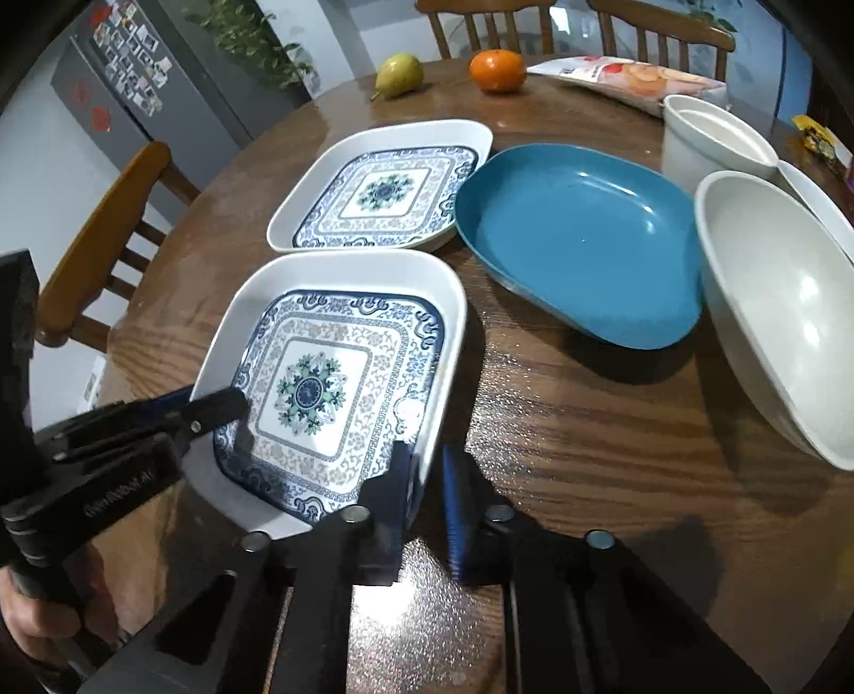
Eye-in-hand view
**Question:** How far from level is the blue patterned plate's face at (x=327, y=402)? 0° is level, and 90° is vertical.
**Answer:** 1 deg

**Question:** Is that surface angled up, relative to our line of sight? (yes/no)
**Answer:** yes

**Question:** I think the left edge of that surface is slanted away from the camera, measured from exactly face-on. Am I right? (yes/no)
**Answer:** yes

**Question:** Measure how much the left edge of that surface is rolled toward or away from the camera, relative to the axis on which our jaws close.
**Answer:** 16 deg away from the camera

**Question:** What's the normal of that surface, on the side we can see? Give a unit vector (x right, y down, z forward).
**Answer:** x=-0.26, y=-0.43, z=-0.87

